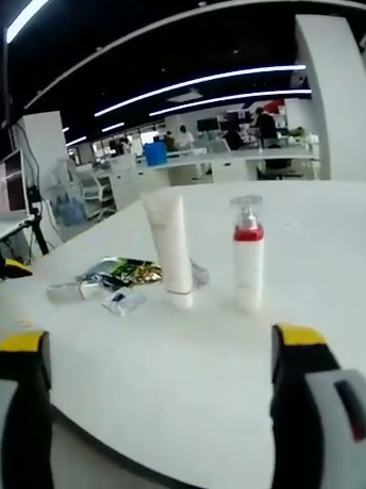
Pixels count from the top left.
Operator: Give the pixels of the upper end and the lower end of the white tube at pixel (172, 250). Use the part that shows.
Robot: (162, 191) and (183, 309)
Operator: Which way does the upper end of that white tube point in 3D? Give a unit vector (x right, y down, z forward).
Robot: [-0.15, -0.91, -0.39]
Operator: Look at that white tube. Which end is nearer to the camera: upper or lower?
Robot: Upper
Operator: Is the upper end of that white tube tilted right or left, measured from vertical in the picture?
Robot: Left
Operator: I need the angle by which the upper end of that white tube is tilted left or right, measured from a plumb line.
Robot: Right by 1°
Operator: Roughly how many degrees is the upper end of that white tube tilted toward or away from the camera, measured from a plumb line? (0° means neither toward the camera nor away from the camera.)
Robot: Away by 3°
